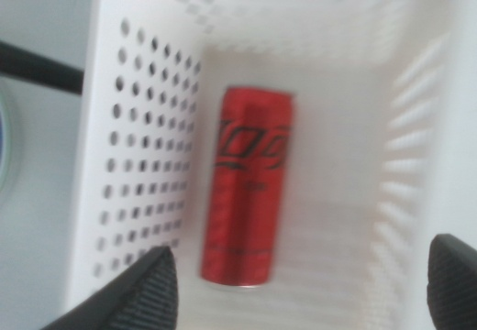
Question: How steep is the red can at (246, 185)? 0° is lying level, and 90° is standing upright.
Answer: 1°

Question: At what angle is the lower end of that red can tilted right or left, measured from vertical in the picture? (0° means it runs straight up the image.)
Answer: left by 7°

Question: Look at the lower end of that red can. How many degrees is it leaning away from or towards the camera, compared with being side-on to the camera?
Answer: away from the camera by 4°

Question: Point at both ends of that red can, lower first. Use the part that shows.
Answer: (233, 285) and (259, 88)

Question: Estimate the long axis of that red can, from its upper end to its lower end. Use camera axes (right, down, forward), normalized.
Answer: (-0.13, 0.99, 0.02)

